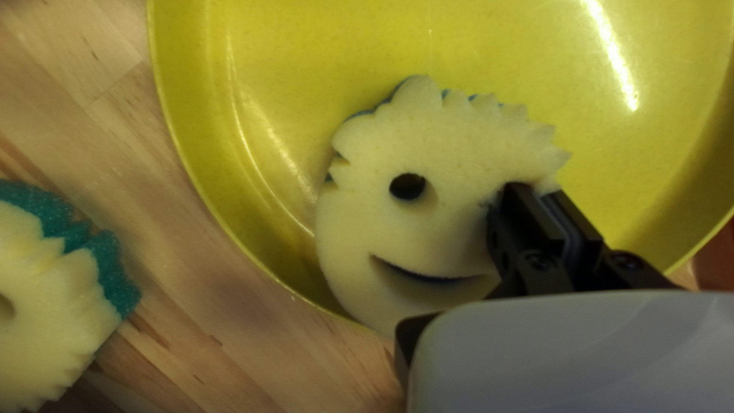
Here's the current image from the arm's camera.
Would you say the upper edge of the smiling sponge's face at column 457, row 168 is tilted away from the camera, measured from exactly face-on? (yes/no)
No.
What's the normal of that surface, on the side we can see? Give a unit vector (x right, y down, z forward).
[-0.08, 0.36, -0.93]
